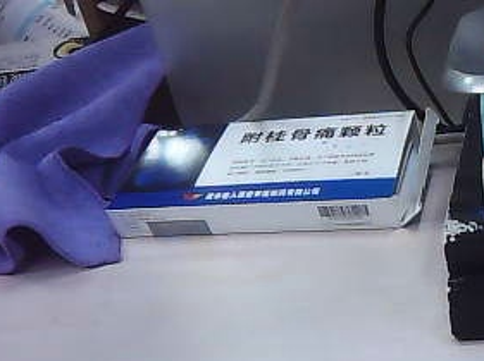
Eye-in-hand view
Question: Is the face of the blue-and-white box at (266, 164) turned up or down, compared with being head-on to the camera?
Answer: Up

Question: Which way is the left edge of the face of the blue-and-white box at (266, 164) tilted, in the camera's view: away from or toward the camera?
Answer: Away

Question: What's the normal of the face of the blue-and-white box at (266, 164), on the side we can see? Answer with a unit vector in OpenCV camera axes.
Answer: (-0.32, -0.80, -0.51)

